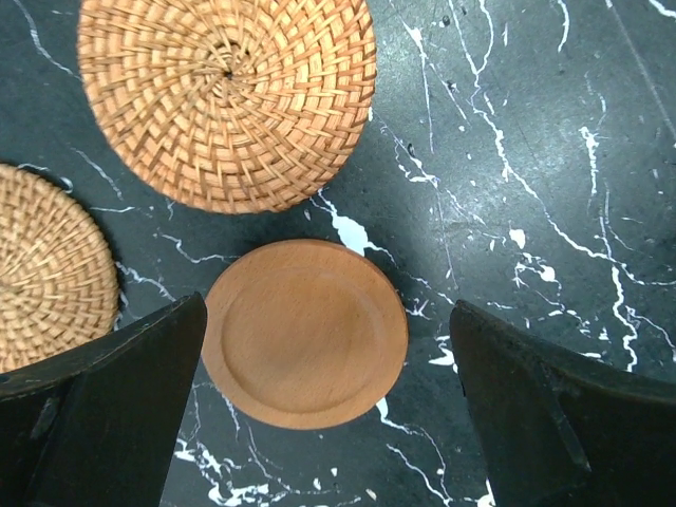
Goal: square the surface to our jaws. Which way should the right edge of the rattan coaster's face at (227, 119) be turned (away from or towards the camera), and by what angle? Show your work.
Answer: Normal (right, down, forward): x=0.02, y=0.27, z=-0.96
Line between the fingertips: x=1.00, y=0.00, z=0.01
Result: Turn it towards the camera by 1°.
